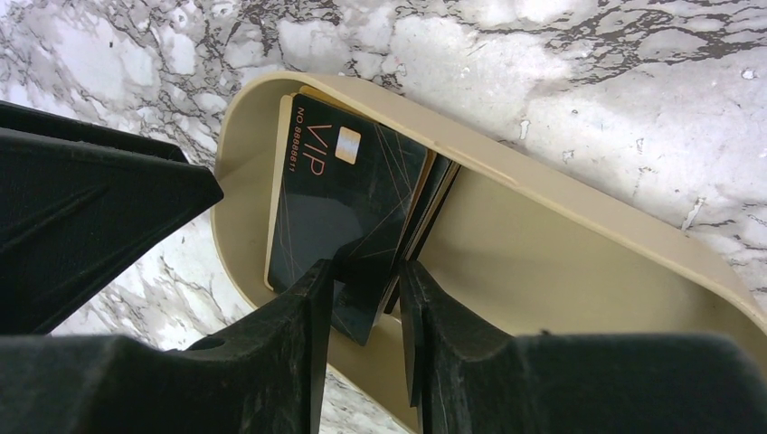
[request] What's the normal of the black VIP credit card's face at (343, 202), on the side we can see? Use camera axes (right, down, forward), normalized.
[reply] (-0.50, 0.30, -0.82)
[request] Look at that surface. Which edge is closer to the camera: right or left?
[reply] The right edge.
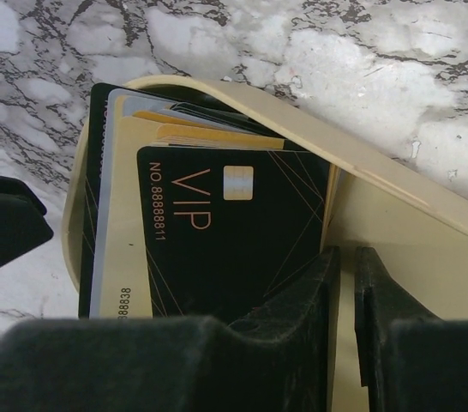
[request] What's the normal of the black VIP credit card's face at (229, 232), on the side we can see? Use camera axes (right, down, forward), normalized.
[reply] (-0.02, 0.40, -0.92)
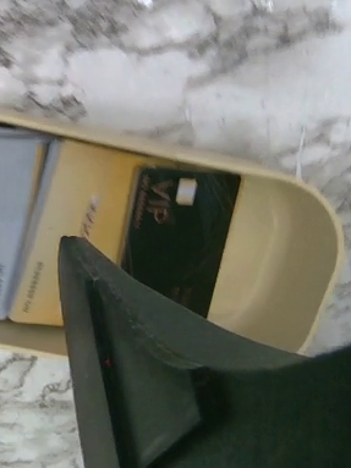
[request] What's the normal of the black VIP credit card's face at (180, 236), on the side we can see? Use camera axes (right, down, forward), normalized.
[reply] (0.49, 0.37, -0.79)
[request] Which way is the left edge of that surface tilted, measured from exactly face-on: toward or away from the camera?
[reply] Toward the camera.
